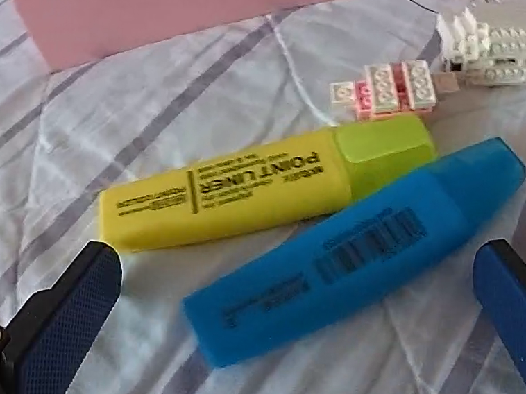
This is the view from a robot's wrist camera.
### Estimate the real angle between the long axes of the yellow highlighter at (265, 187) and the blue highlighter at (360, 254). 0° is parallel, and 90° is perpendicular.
14 deg

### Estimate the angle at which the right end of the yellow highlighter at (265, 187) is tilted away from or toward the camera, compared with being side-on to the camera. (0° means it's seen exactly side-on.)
Toward the camera by 2 deg

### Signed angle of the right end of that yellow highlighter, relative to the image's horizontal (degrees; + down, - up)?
-15

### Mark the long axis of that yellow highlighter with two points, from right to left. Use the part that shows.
(431, 138) and (97, 230)

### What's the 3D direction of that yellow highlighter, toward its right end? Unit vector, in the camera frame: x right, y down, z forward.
[0.96, -0.27, -0.04]

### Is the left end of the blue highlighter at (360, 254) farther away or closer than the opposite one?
Closer

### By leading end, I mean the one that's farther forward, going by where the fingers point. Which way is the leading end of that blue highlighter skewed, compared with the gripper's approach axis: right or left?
Right

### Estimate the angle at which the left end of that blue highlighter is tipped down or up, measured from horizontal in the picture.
Down by 31 deg

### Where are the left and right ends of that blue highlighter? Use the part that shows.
(196, 340) and (515, 152)

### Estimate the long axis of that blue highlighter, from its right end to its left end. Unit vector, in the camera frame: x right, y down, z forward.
[-0.89, 0.45, -0.09]

